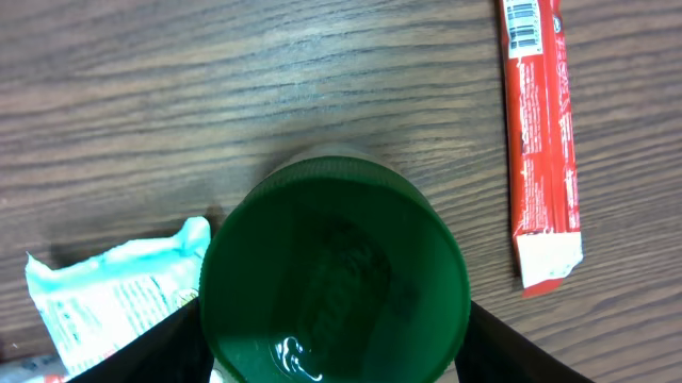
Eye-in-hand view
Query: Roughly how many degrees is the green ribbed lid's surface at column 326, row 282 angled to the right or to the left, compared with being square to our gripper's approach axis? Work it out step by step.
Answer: Normal (right, down, forward): [0.03, 0.11, -0.99]
Fingers: [0.00, -0.42, 0.91]
Result: To the right by 2°.
